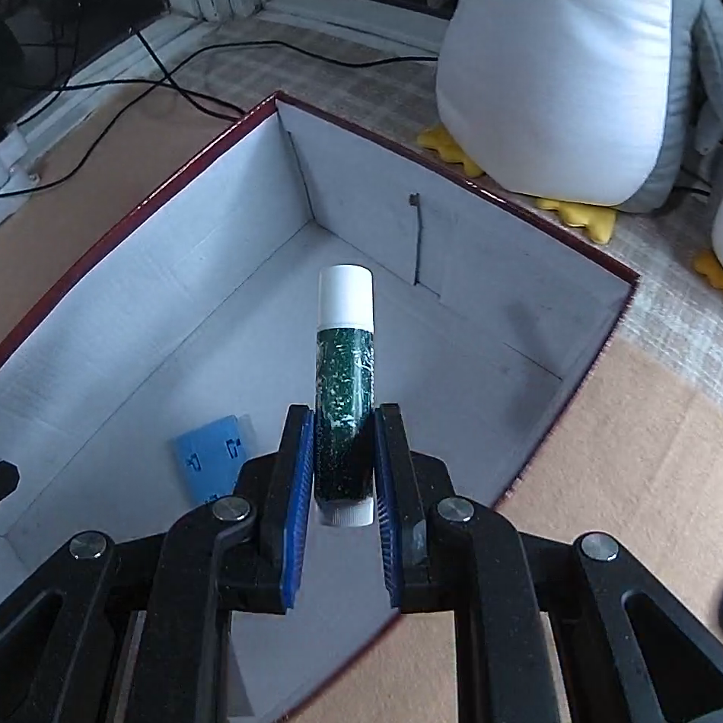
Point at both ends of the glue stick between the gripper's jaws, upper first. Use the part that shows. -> x=347, y=265 and x=341, y=526
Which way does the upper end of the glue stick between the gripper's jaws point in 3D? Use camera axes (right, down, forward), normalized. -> x=0.01, y=-0.97, z=0.22
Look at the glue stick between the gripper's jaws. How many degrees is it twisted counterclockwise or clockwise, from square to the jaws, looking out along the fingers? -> CW by 1°.
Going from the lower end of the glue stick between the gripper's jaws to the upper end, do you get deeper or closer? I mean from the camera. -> Deeper.
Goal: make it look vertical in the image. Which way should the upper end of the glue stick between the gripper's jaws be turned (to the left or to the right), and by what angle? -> Turn it left by 1°.
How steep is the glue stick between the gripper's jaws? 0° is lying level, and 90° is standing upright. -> 10°.
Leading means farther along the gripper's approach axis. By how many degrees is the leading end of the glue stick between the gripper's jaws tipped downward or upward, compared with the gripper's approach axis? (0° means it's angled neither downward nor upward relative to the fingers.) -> Up by 54°.
